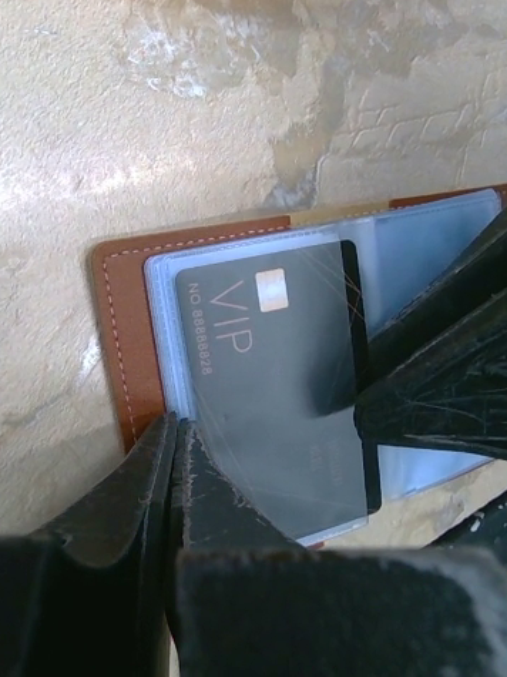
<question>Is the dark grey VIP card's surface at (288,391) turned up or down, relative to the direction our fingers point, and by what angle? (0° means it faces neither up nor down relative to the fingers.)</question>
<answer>up by 40°</answer>
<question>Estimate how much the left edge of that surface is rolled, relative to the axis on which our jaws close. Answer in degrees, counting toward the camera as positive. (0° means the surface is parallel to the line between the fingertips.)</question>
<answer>18</answer>
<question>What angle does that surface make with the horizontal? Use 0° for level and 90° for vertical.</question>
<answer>9°</answer>
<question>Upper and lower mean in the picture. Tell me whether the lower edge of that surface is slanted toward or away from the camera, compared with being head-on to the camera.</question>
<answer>away</answer>
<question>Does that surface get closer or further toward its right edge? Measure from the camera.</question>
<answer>further</answer>
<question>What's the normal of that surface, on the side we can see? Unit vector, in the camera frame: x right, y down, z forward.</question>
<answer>(0.40, 0.13, -0.91)</answer>
